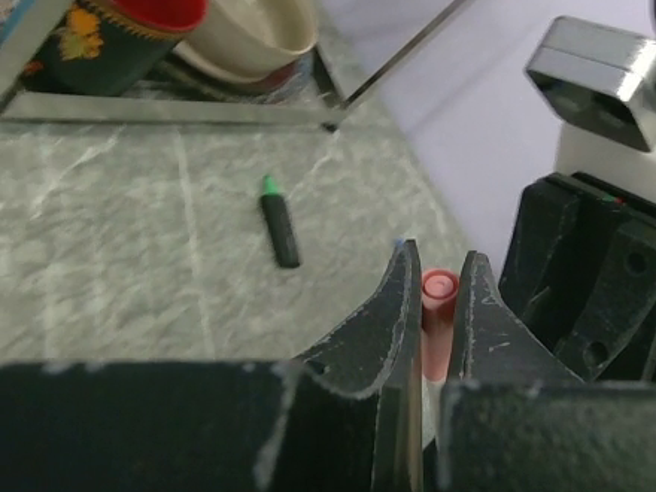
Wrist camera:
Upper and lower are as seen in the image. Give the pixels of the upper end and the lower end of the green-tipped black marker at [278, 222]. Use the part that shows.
[265, 175] and [290, 269]
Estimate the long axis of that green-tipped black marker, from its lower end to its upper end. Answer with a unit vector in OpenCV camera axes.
x=-0.27, y=-0.90, z=0.34
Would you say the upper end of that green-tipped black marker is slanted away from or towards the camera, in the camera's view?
away from the camera
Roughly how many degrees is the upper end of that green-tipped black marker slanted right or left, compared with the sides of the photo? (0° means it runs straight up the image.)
15 deg left
